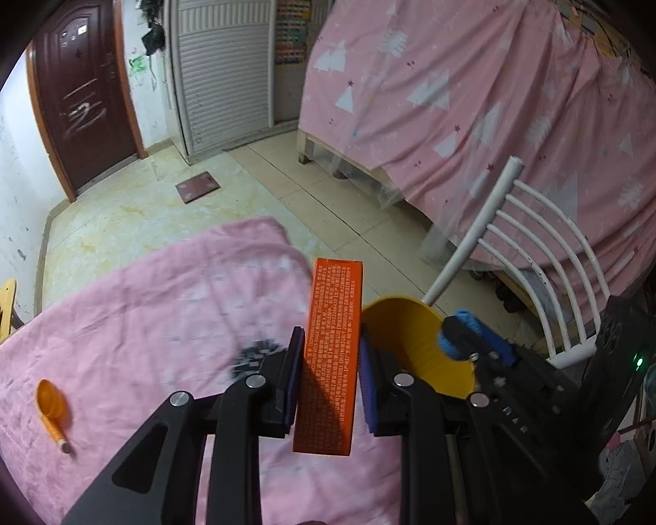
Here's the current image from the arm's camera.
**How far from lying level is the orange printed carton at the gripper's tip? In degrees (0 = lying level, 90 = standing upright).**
7 degrees

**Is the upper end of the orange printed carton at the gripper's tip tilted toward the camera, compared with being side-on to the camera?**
No

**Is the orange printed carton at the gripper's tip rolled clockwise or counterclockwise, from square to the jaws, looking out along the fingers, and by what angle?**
9 degrees clockwise

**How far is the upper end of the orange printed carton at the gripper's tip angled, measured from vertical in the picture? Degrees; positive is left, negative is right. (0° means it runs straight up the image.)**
-7

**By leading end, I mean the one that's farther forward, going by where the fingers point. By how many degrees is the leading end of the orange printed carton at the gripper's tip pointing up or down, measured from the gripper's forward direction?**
47 degrees up

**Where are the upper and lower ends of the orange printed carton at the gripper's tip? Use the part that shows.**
(341, 259) and (318, 454)

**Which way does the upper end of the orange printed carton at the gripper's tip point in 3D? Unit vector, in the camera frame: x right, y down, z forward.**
[0.12, -0.86, 0.50]

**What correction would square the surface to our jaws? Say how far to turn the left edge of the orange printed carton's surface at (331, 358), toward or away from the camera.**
Turn it 2 degrees away from the camera

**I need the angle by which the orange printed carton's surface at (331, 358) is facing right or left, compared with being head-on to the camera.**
3 degrees right

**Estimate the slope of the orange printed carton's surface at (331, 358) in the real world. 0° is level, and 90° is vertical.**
7 degrees

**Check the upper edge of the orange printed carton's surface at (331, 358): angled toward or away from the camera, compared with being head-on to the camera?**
Away

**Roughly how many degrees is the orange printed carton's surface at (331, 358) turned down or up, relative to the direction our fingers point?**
43 degrees up

